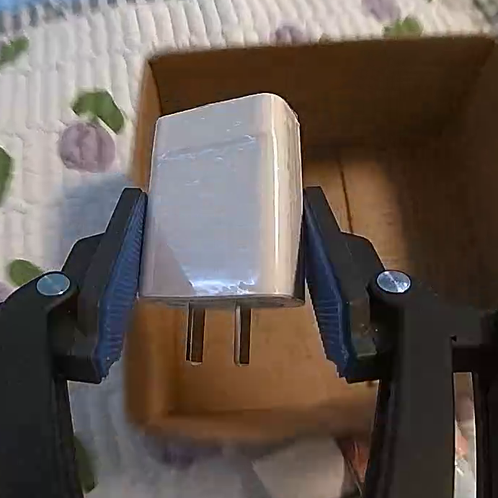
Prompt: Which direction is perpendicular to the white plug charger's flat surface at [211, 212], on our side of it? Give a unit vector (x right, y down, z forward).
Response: (-0.32, -0.24, -0.92)

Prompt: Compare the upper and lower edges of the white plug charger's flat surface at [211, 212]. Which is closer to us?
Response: lower

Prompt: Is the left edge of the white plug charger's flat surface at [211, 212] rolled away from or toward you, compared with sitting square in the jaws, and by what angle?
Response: away by 23 degrees

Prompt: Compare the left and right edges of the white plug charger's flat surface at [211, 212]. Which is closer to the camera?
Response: right

